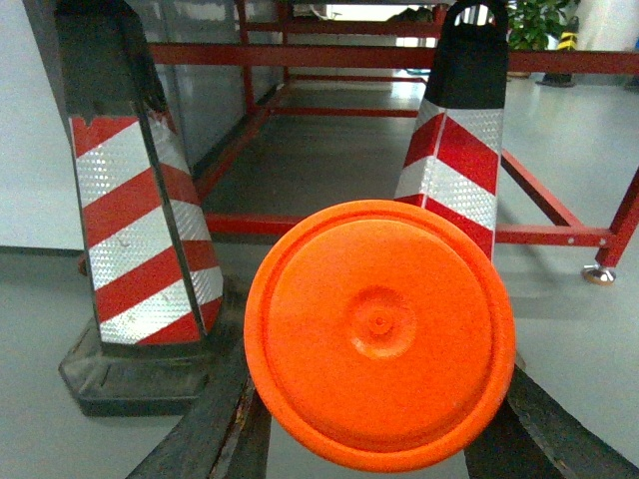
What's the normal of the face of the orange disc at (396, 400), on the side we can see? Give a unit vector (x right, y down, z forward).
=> [-0.03, -0.13, -0.99]
